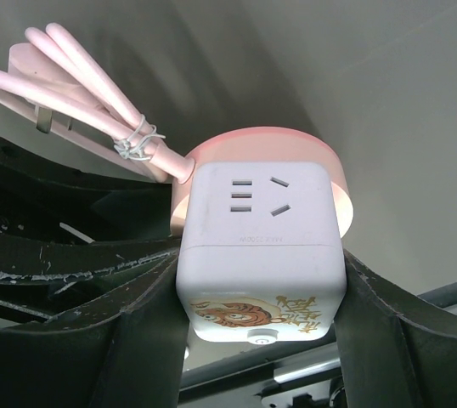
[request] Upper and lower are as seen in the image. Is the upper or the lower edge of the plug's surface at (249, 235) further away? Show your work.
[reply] Normal (right, down, forward): x=-0.13, y=-0.62, z=-0.77
Result: Upper
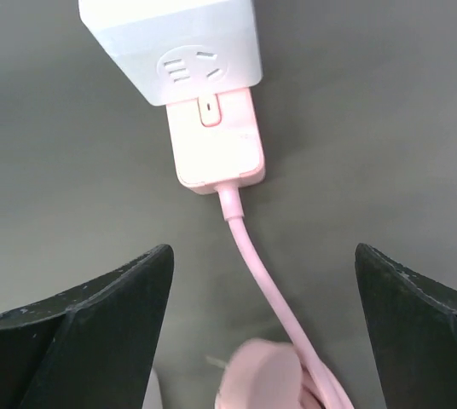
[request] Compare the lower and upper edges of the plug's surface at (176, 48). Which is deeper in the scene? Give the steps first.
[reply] Normal (right, down, forward): x=0.17, y=0.95, z=-0.26
Result: Lower
